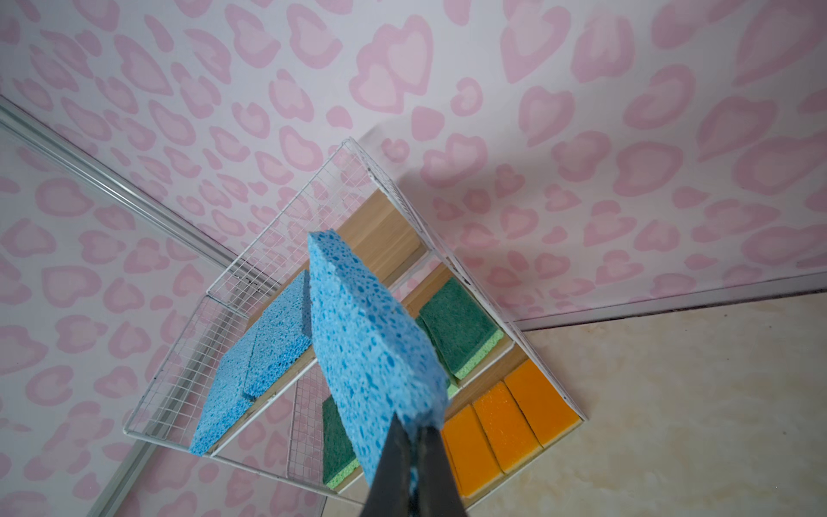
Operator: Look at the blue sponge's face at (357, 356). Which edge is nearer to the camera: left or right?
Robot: right
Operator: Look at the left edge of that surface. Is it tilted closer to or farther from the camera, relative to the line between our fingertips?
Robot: farther
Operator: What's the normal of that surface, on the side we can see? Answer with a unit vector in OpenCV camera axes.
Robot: x=-0.80, y=0.05, z=-0.60
